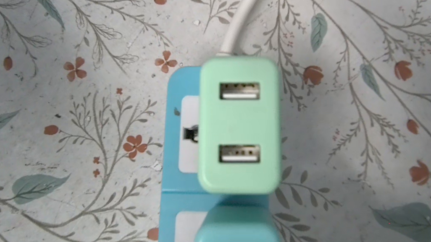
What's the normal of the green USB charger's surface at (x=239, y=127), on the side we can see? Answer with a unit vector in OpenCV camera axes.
(-0.11, -0.11, -0.99)
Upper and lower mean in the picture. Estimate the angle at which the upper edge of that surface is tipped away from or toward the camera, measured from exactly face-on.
5 degrees away from the camera
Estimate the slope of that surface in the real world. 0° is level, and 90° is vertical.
2 degrees
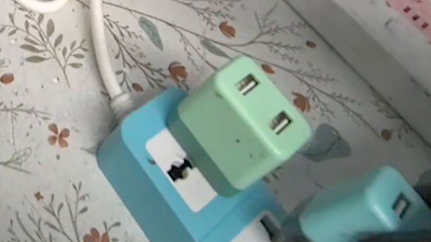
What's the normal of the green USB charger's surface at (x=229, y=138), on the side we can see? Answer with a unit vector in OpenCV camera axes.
(-0.54, 0.47, -0.70)
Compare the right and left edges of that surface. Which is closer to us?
the right edge
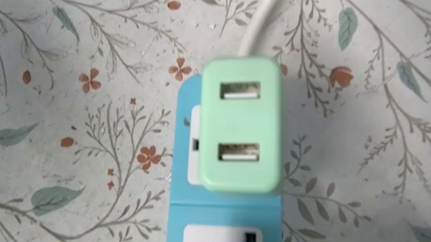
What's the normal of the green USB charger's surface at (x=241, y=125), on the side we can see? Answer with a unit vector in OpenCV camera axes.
(-0.19, -0.21, -0.96)
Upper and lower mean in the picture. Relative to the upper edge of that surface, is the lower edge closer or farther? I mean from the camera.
closer
